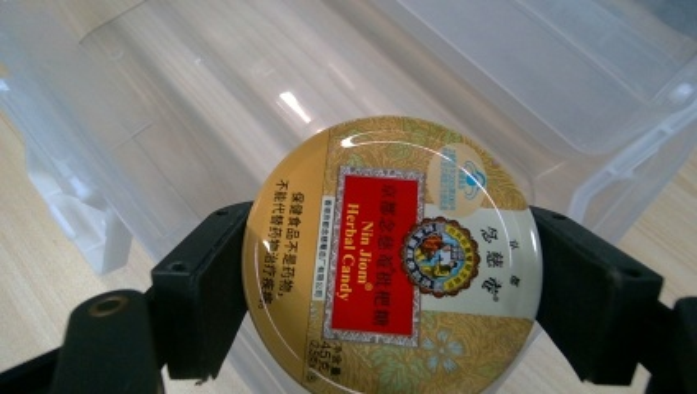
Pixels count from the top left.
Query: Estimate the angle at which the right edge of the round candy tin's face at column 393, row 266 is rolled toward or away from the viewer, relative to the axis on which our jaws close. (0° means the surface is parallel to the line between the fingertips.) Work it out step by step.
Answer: Normal (right, down, forward): [-0.02, -0.26, -0.97]
Line between the fingertips: [1.00, 0.01, 0.01]
Result: toward by 2°
